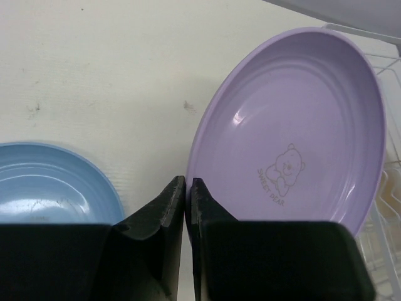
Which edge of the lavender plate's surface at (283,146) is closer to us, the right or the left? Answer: The left edge.
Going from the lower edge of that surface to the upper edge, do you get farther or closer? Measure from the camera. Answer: Closer.
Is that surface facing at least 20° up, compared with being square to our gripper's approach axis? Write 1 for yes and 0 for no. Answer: 1
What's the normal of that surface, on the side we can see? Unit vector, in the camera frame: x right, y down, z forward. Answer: (0.37, 0.16, -0.92)
